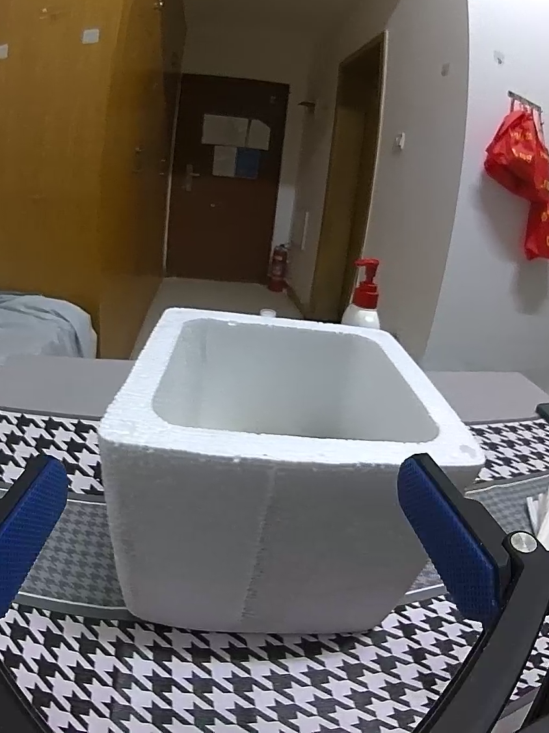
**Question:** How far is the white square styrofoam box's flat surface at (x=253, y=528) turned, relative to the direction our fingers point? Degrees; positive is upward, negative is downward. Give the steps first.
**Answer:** Normal (right, down, forward): (0.07, 0.44, -0.90)
Fingers: (-0.11, -0.33, 0.94)
Result: -7

